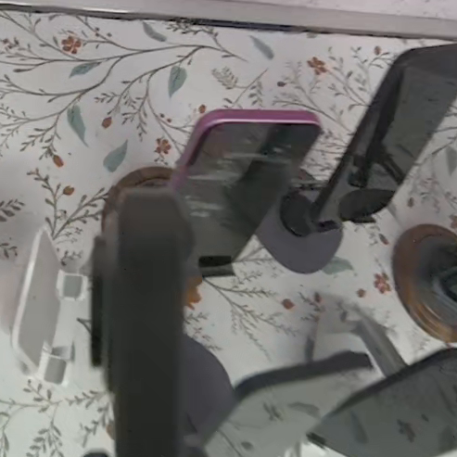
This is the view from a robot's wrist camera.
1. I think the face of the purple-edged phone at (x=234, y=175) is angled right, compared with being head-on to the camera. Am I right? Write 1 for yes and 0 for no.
1
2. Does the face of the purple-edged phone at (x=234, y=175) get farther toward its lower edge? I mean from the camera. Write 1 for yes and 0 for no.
1
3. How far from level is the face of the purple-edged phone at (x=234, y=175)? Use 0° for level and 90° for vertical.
77 degrees
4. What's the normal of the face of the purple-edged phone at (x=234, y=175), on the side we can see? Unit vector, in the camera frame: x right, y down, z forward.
x=0.26, y=0.85, z=-0.45
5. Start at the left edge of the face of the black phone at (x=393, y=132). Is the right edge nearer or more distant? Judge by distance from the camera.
more distant
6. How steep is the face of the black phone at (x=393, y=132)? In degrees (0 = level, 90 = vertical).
69 degrees
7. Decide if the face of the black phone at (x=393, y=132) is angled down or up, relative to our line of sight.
down
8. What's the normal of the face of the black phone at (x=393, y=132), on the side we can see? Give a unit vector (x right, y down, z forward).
x=0.42, y=0.76, z=-0.50
